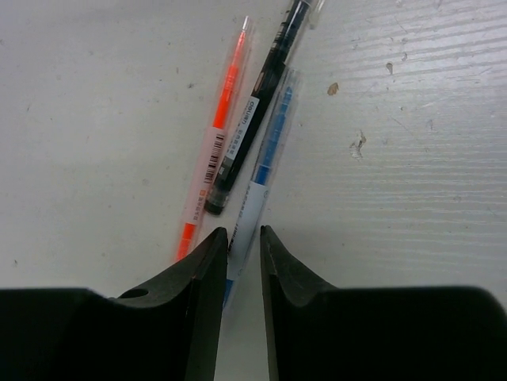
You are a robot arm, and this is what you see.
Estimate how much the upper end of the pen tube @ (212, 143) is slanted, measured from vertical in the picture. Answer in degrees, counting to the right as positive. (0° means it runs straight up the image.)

16

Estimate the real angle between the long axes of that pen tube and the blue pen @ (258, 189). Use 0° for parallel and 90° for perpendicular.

2 degrees

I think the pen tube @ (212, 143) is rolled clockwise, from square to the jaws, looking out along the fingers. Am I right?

Yes

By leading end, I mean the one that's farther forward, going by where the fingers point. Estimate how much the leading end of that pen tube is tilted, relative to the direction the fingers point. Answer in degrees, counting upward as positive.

48

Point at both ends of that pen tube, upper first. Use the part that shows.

(249, 17) and (179, 260)

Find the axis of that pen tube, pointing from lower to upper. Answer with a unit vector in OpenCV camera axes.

(0.30, -0.95, -0.13)

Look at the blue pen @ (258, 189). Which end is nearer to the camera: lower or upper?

The upper end

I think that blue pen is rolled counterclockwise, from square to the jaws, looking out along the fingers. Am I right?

No

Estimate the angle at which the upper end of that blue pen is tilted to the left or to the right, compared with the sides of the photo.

17 degrees to the right

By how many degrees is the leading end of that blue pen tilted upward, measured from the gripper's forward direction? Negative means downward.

50

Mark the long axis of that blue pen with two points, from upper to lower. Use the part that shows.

(295, 70) and (221, 306)

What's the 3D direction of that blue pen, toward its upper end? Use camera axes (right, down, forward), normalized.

(0.29, -0.94, -0.17)

